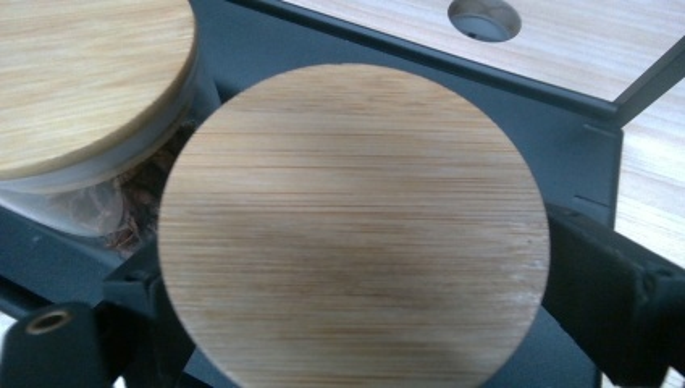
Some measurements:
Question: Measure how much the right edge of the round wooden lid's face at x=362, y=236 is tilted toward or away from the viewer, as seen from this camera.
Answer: Away by 4 degrees.

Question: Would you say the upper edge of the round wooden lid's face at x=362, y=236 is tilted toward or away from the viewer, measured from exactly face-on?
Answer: Away.

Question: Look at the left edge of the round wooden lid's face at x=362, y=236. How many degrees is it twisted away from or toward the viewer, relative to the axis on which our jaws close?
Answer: Toward by 1 degree.

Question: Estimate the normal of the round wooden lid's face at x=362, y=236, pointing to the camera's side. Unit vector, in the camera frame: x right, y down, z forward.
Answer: [0.02, -0.44, -0.90]

